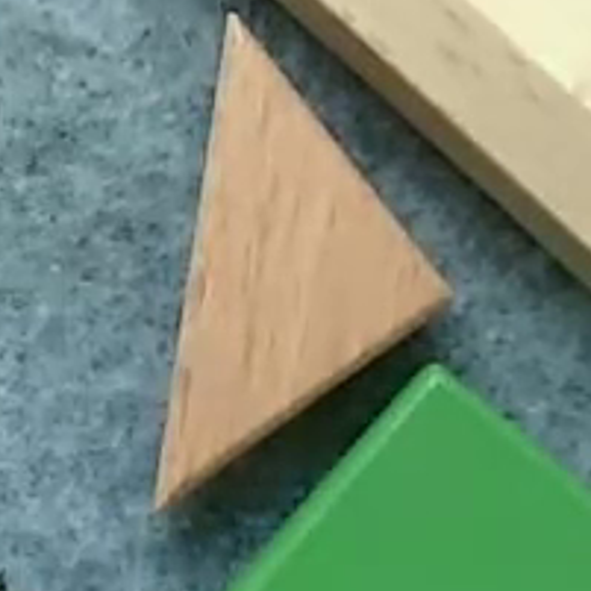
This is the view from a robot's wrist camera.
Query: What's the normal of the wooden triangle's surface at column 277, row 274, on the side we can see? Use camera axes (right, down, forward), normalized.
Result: x=0.08, y=-0.16, z=-0.98
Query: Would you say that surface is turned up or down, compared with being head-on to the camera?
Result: up
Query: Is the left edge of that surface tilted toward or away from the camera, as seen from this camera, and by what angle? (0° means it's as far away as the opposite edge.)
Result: 4° toward
